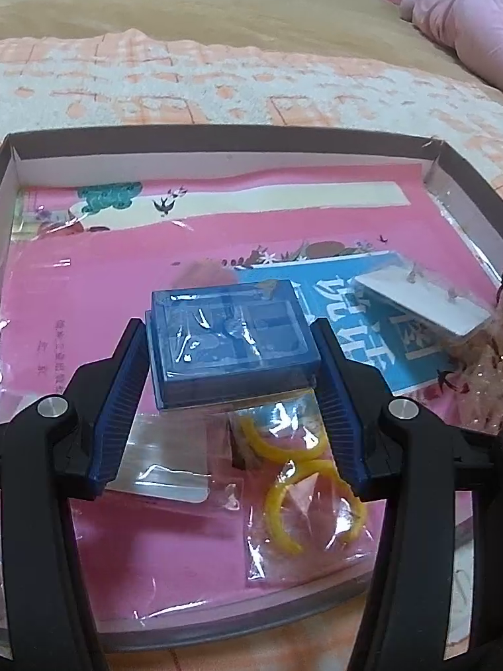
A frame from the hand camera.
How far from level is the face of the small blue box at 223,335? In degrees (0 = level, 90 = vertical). 3°
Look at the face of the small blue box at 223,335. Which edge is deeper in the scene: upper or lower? upper
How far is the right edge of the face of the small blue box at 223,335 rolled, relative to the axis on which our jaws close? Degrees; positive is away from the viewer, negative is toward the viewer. 6
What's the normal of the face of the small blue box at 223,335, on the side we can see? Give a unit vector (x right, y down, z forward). [0.16, -0.52, -0.84]
